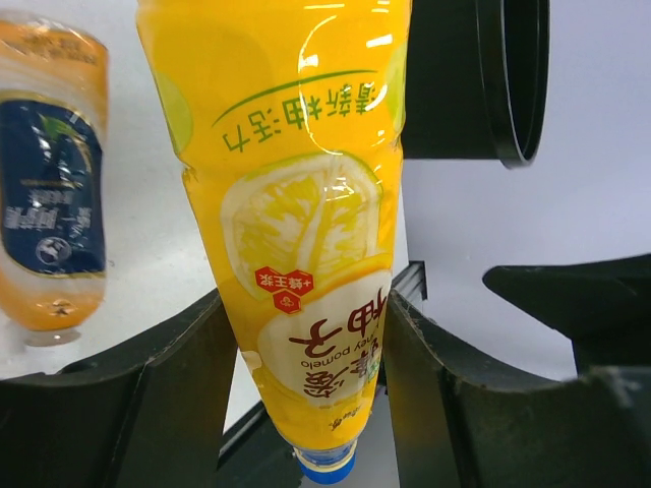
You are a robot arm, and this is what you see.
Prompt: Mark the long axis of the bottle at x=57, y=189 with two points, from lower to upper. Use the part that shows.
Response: x=60, y=344 and x=54, y=20

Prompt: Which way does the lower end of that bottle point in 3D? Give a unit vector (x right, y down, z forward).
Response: [-0.05, 0.99, 0.09]

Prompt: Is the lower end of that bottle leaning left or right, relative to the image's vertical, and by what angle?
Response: 1 degree right.

